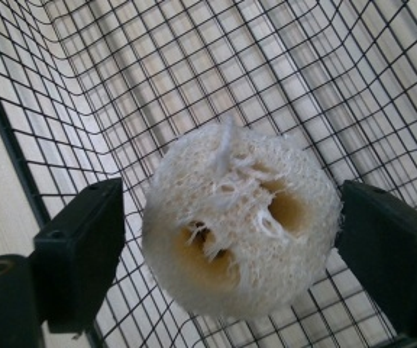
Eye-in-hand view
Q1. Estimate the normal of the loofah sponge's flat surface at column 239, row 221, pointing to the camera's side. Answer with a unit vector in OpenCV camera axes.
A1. (0.03, 0.12, -0.99)

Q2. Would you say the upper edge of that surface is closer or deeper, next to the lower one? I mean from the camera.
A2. closer

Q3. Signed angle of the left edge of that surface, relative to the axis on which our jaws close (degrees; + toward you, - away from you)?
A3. 0

